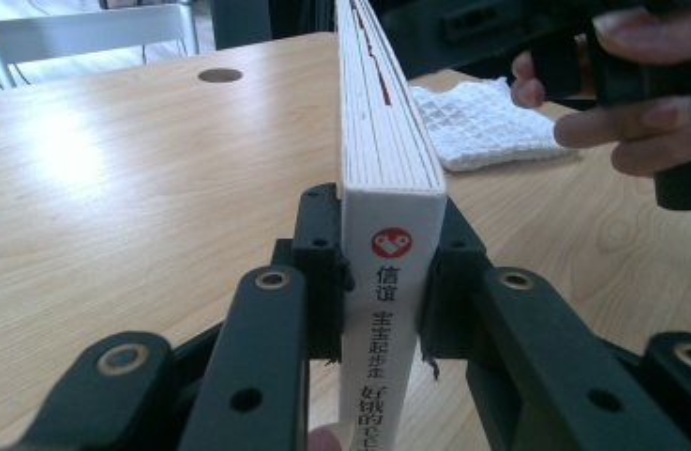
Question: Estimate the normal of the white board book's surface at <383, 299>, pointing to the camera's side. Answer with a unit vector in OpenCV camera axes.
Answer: (-0.03, 0.49, -0.87)

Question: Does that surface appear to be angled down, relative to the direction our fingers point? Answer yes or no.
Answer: yes

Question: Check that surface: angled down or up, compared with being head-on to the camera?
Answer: down

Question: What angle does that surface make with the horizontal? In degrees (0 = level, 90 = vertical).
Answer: 81 degrees

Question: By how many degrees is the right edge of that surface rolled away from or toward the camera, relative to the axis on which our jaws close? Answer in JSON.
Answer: {"direction": "toward", "degrees": 1}

